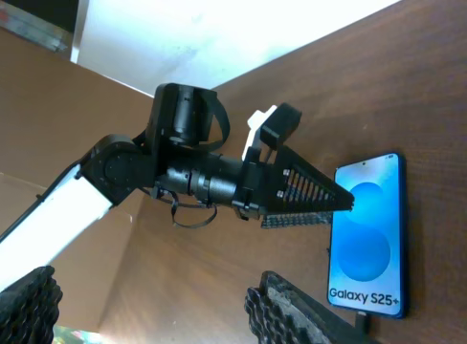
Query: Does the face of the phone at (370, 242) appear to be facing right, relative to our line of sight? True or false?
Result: False.
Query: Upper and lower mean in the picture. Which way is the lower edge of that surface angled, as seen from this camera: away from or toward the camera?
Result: Toward.
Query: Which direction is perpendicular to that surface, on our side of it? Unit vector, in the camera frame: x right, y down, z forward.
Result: x=-0.82, y=-0.33, z=-0.48
